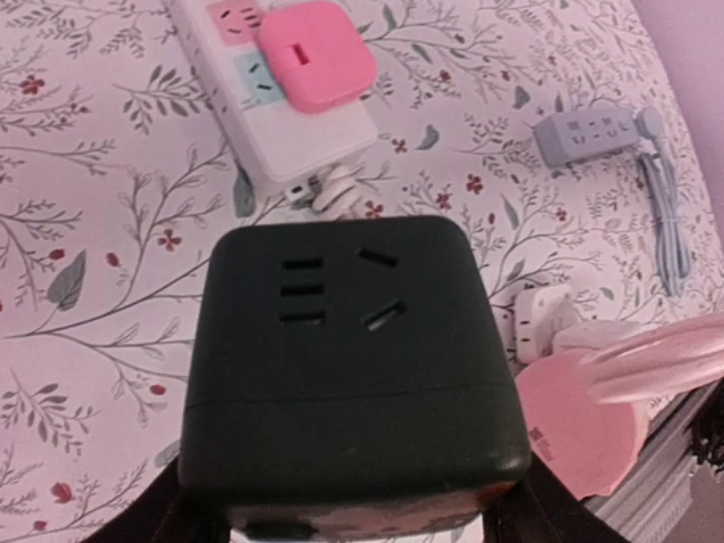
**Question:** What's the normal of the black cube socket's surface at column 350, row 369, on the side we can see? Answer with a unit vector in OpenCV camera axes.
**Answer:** [0.01, -0.64, -0.76]

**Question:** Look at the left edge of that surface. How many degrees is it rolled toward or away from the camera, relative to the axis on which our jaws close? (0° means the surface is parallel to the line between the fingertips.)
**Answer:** 0 deg.

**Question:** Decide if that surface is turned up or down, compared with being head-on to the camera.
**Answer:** Up.

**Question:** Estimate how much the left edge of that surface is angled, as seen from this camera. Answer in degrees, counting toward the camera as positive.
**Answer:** 0

